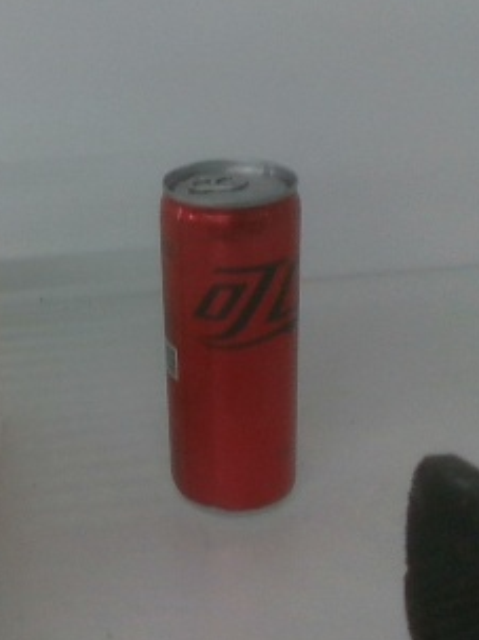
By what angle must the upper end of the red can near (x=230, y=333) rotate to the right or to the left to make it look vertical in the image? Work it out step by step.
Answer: Ends: upper (x=225, y=160); lower (x=235, y=510)
Result: turn it right by 2°
